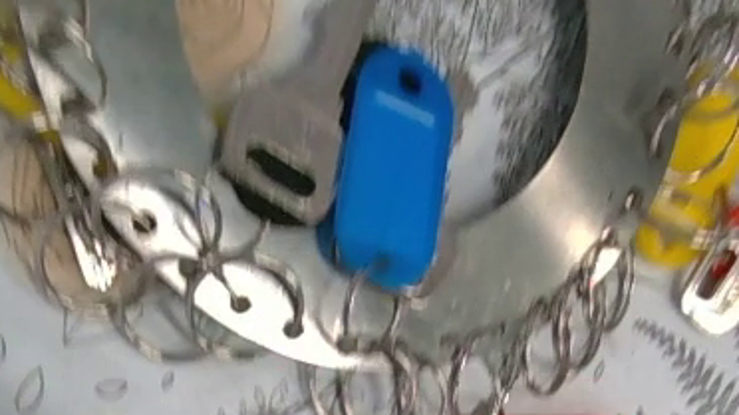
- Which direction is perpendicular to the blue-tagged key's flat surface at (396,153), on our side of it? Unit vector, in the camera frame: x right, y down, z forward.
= [0.40, -0.36, -0.84]
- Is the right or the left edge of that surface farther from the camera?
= the right edge
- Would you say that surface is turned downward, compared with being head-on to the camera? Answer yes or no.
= no
